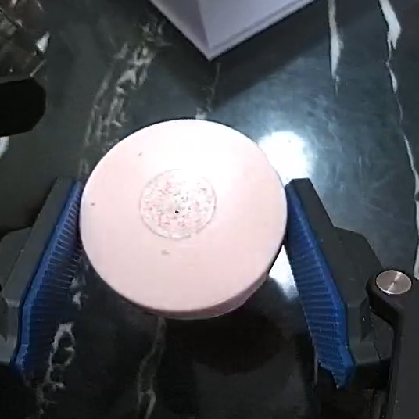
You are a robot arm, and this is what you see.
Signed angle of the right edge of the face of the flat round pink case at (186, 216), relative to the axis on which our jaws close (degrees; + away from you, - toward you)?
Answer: -7
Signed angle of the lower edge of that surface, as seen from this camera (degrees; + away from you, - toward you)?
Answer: -19
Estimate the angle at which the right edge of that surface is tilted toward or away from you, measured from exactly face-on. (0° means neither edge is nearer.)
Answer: 7° toward
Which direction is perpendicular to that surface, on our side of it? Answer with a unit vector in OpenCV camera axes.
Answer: [-0.08, -0.33, -0.94]
